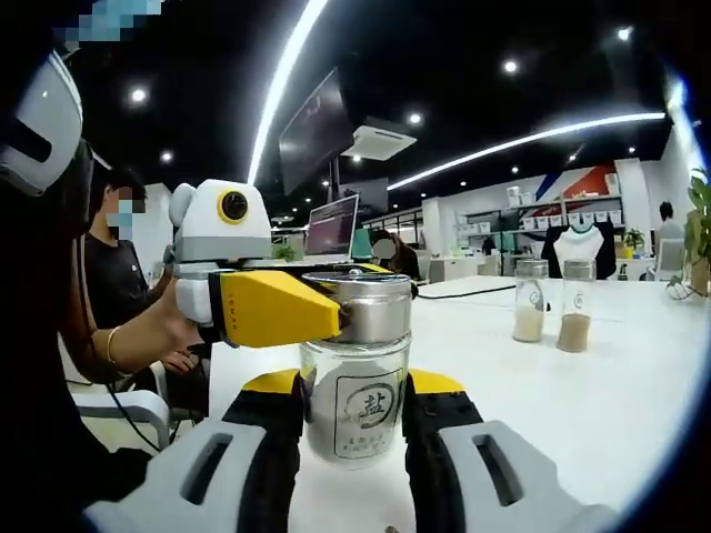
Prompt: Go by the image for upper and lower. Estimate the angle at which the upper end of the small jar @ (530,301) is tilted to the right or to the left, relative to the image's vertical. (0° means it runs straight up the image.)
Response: 1 deg to the right.

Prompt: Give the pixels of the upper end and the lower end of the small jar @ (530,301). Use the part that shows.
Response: (529,260) and (527,341)

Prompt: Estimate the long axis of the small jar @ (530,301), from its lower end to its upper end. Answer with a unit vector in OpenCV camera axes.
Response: x=-0.09, y=-1.00, z=-0.02

